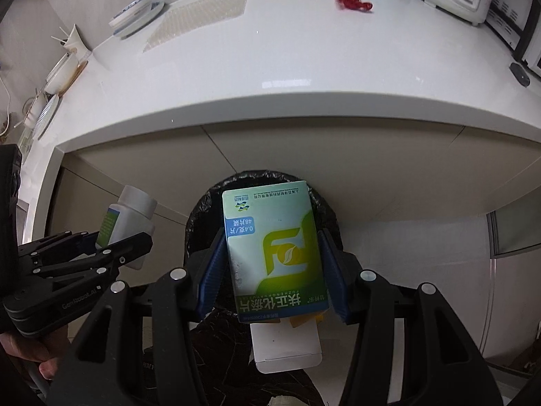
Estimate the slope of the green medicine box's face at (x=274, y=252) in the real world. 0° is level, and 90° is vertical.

10°

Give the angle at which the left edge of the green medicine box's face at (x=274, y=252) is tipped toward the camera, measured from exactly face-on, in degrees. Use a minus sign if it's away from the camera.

0

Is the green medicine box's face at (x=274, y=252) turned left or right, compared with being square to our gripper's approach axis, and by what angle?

0°

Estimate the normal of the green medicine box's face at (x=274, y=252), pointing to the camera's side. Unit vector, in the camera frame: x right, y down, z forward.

[-0.02, -0.24, -0.97]

